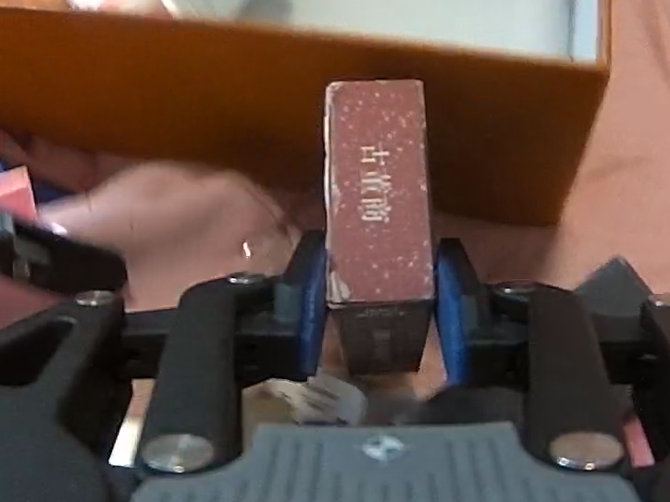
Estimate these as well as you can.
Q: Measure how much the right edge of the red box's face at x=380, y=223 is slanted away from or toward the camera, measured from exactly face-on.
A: Toward the camera by 3°.
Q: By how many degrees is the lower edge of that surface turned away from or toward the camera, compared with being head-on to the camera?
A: Toward the camera by 23°.
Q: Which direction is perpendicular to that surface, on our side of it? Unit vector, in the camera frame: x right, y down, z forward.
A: x=-0.11, y=-0.36, z=-0.93
